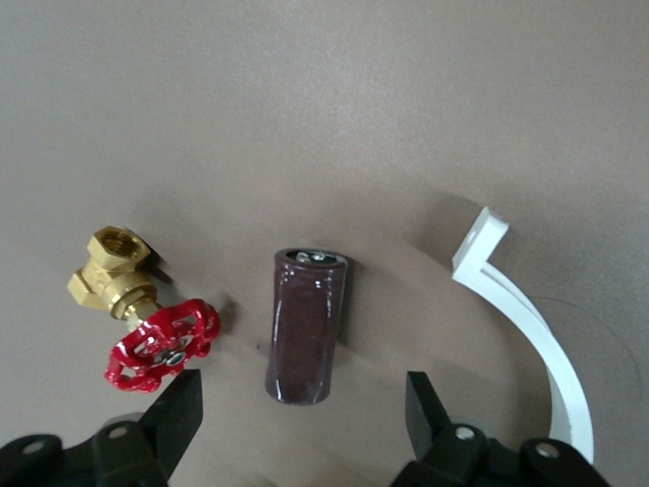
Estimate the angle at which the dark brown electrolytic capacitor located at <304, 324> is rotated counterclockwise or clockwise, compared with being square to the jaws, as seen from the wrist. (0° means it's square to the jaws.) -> Clockwise by 6°
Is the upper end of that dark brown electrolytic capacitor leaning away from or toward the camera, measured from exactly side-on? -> Toward the camera
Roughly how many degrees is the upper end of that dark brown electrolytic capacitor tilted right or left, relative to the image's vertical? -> Right by 4°
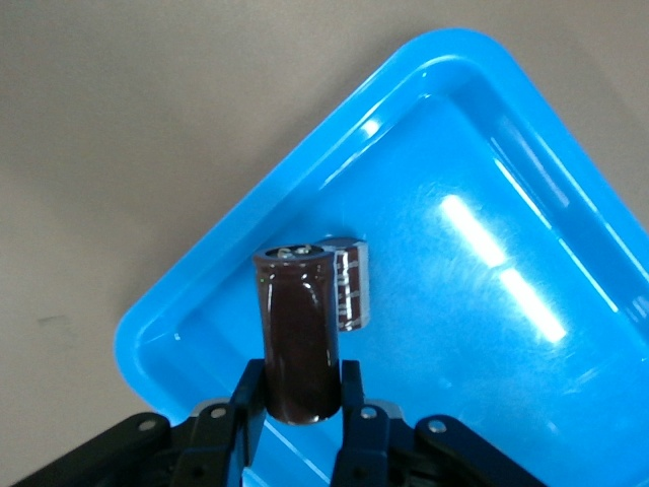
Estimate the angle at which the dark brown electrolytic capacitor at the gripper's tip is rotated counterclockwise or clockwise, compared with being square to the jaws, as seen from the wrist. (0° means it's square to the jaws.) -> Counterclockwise by 2°
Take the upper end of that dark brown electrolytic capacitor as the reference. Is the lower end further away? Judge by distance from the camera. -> Yes
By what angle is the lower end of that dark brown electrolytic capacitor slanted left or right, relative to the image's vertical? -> Right by 4°
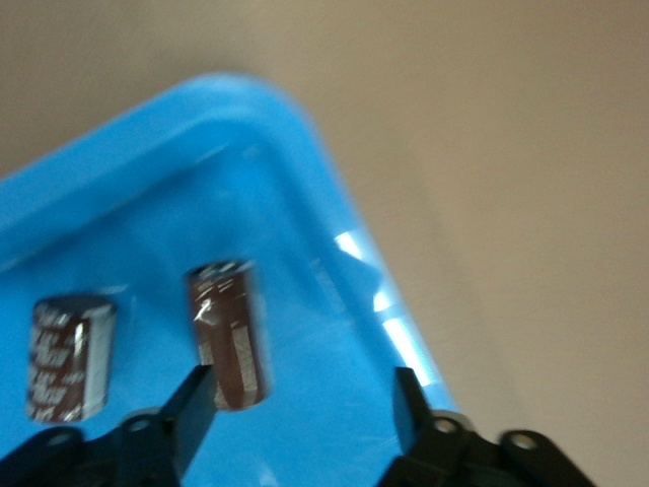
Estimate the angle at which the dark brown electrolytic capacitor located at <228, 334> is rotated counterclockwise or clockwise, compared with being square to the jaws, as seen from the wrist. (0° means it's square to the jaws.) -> Counterclockwise by 11°
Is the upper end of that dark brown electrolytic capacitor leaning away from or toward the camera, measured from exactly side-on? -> Toward the camera
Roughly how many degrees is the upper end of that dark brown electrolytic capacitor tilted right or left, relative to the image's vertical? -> Left by 14°
